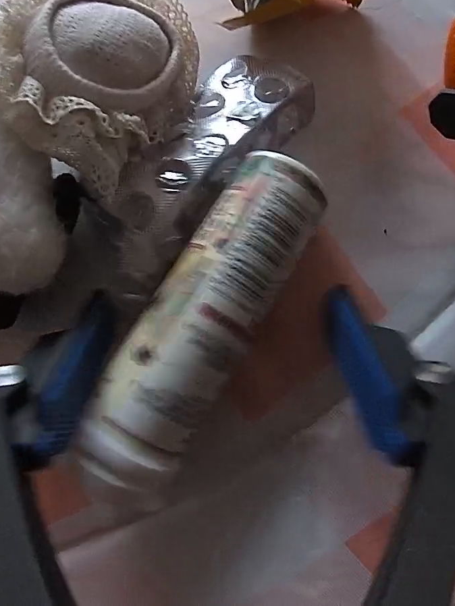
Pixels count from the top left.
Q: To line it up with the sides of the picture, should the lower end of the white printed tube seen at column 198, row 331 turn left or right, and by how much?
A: Turn it right by 29°.
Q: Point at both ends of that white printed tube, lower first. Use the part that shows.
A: column 100, row 496 and column 290, row 158
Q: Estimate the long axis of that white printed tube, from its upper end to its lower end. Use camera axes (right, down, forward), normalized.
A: [-0.47, 0.87, -0.16]
